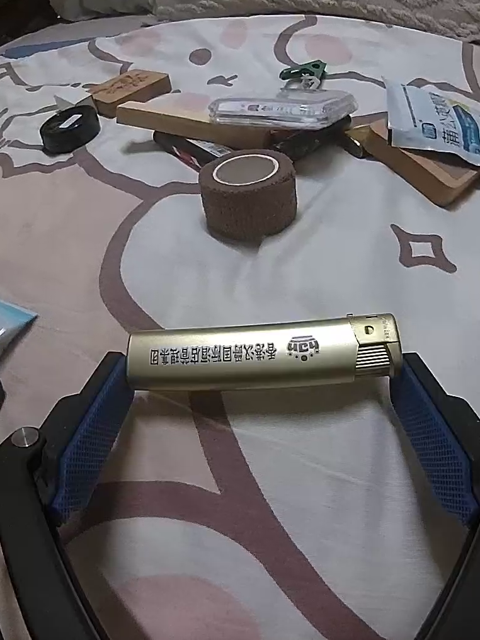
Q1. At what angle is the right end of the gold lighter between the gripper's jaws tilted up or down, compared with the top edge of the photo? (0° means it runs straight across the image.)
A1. up by 4°

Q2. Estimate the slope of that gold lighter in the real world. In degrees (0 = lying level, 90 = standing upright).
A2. 2°

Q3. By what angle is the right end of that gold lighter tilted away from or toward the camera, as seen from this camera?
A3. toward by 4°

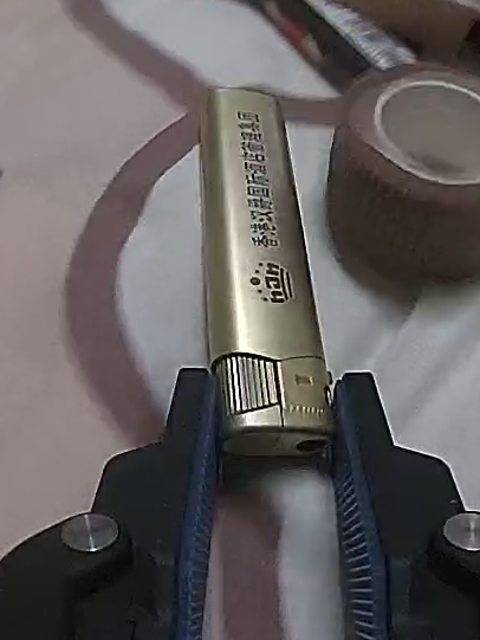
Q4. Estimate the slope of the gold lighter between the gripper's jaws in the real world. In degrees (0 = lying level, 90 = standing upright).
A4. 0°

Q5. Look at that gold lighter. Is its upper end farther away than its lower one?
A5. yes

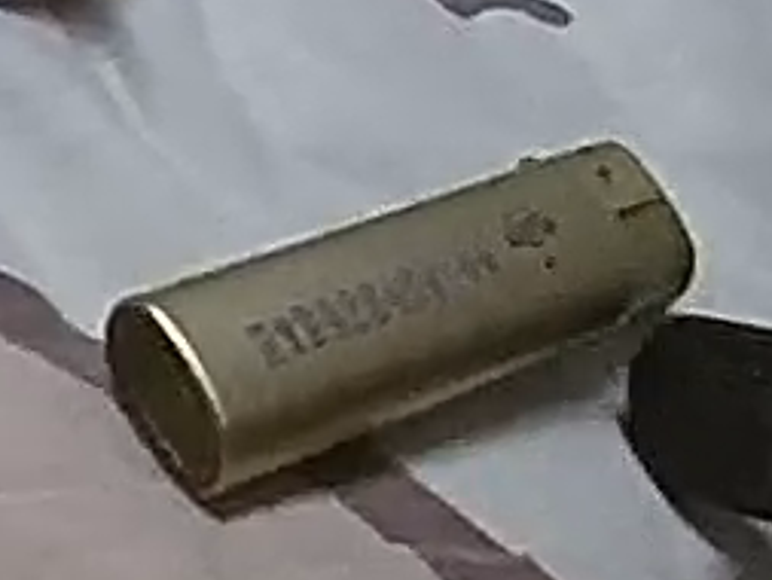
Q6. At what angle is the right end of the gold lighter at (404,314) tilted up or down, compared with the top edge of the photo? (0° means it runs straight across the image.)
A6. up by 21°

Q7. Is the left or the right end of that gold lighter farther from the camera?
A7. right

